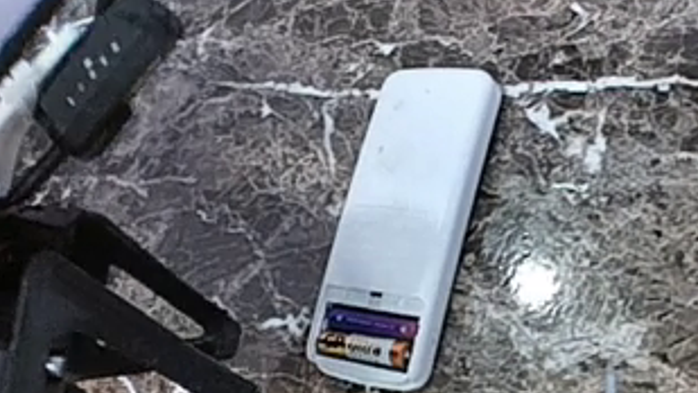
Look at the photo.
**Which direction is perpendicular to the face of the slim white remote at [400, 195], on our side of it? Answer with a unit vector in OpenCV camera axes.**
(-0.53, -0.39, -0.76)

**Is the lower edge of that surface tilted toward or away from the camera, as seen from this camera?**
Toward the camera

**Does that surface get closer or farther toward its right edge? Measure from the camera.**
Closer

